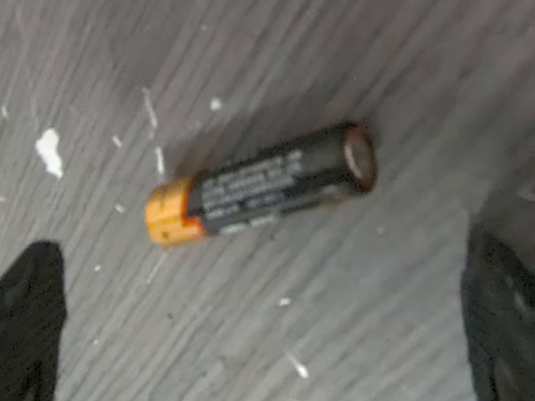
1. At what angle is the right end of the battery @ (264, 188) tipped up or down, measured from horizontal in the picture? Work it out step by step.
Ends: right (375, 151); left (147, 227)
Result: Up by 19°
